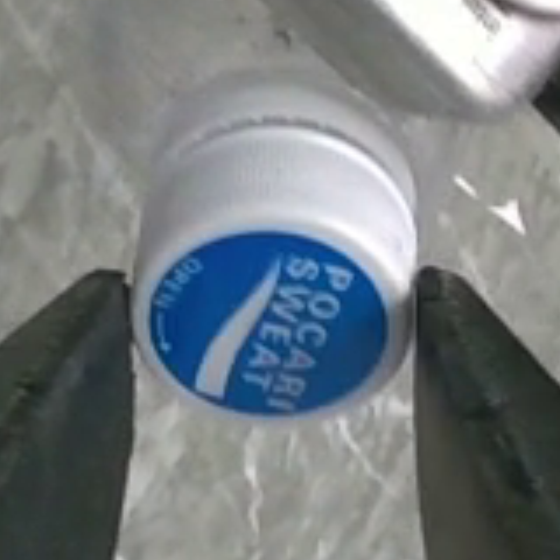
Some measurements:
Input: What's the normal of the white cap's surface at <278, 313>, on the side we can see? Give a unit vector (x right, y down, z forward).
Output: (-0.04, 0.51, -0.86)
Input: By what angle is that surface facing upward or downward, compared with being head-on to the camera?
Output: 32° down
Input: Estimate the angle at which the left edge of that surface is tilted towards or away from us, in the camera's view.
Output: 3° away
